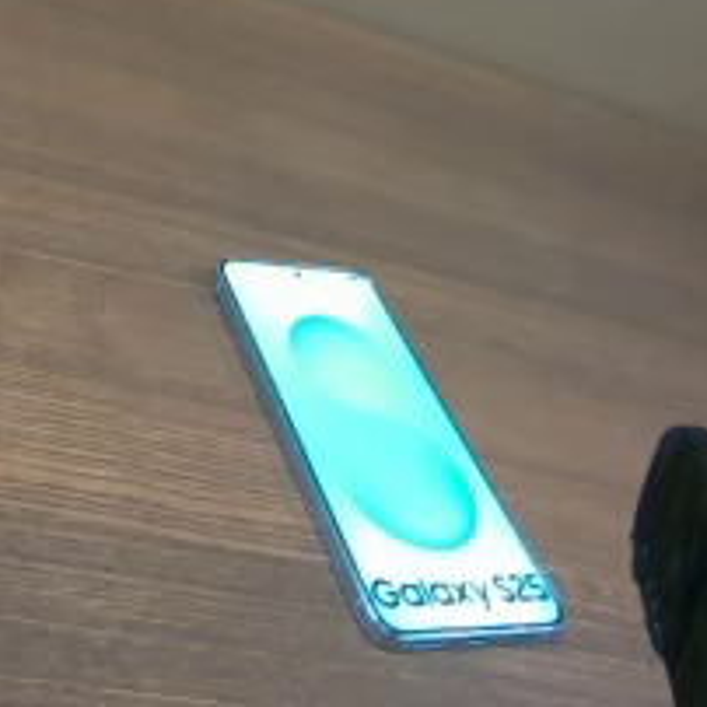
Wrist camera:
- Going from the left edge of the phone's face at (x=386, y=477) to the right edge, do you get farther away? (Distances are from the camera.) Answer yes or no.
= yes
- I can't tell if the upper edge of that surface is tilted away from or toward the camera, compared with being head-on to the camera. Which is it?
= away
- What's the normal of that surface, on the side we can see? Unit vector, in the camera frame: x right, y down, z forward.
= (0.46, -0.67, -0.58)
